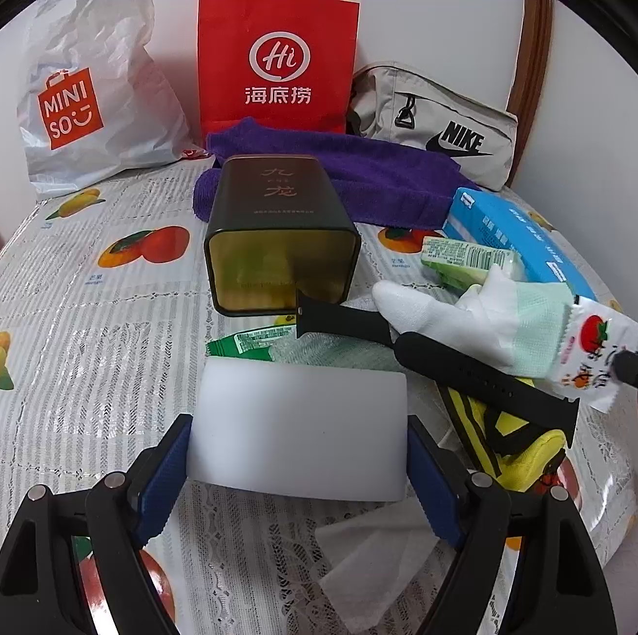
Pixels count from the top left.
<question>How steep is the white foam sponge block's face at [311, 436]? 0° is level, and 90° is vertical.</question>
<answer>13 degrees</answer>
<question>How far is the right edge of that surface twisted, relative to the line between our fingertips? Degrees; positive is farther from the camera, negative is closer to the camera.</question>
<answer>3</answer>
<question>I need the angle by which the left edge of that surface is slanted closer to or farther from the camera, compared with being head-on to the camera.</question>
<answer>6 degrees closer</answer>
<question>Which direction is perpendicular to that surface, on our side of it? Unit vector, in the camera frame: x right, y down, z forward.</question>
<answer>[0.13, -0.48, -0.87]</answer>
